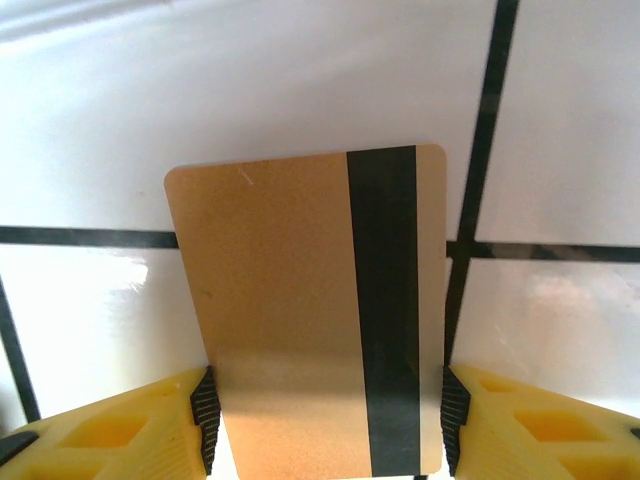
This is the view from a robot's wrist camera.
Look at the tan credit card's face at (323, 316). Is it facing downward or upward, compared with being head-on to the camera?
downward
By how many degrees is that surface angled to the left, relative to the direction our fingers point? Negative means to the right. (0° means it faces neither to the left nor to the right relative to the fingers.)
-1
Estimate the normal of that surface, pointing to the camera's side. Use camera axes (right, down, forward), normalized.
[0.01, 0.33, -0.94]
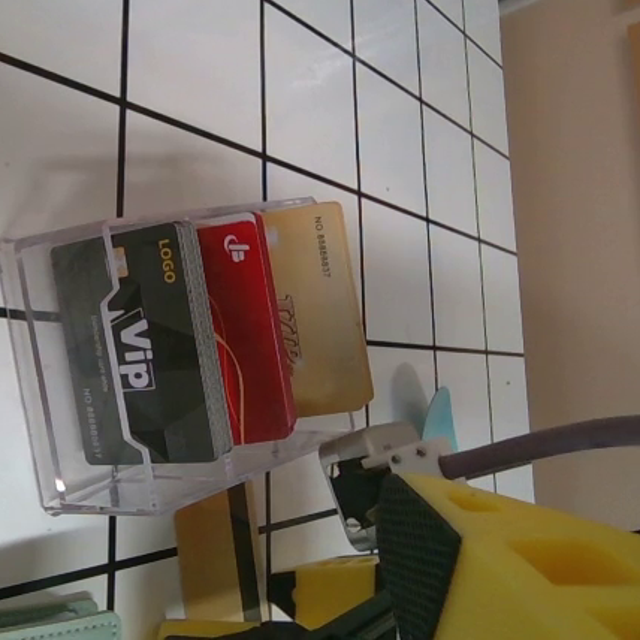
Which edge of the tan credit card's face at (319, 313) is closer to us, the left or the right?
the left edge
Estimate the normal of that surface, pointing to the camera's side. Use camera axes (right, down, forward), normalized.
[0.31, 0.06, -0.95]
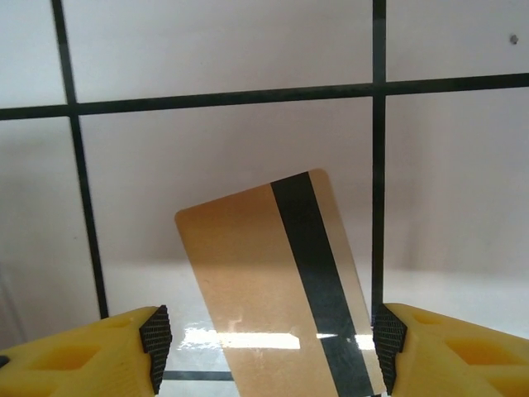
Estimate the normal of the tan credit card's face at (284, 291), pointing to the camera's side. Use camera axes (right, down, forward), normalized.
[-0.08, 0.17, -0.98]
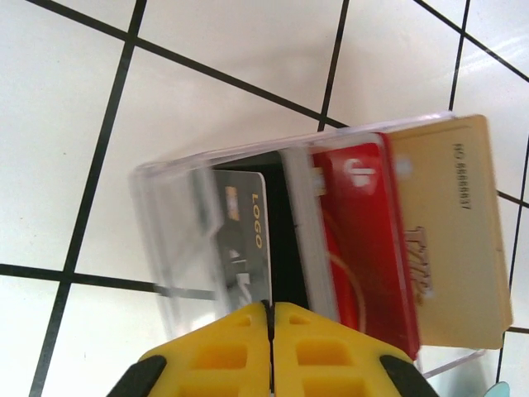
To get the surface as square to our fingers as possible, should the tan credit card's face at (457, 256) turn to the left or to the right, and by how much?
turn it to the right by 26 deg
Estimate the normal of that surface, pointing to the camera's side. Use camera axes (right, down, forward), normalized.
[-0.43, 0.15, -0.89]
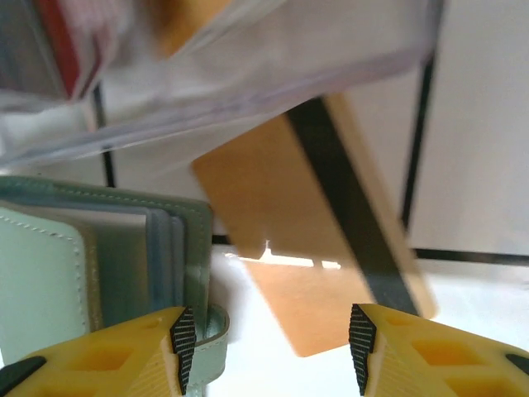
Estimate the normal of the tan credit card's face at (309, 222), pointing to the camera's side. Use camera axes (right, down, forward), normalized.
[-0.13, 0.31, -0.94]
